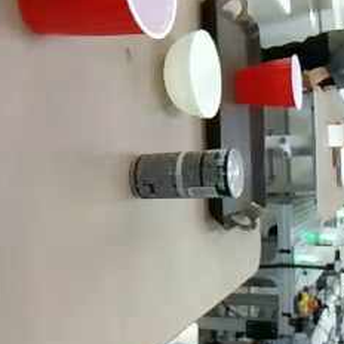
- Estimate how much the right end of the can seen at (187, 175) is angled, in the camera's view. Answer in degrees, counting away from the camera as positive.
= -23
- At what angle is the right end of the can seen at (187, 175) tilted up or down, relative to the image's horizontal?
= 5° up
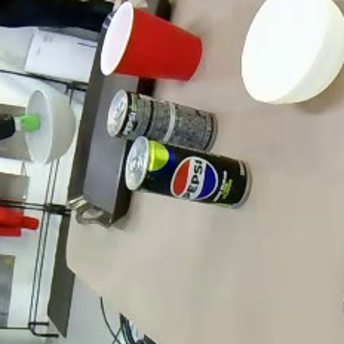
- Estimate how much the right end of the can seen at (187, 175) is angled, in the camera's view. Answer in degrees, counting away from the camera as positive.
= 25
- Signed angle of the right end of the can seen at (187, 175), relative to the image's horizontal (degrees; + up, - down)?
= -13
